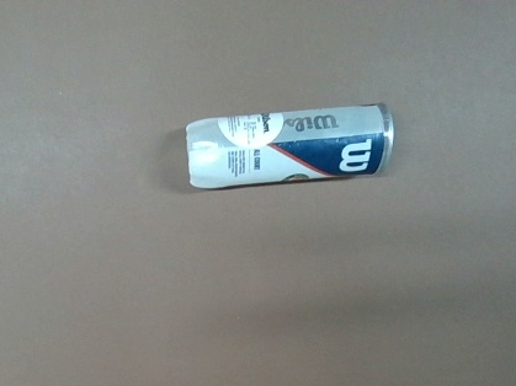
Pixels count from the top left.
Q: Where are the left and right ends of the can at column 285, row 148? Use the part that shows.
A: column 188, row 160 and column 393, row 135
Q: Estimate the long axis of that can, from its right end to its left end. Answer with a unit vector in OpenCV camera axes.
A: x=-0.99, y=0.10, z=-0.14
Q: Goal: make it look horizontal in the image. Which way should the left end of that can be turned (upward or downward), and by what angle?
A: Turn it up by 7°.
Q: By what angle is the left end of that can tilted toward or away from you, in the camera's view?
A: Toward by 12°.
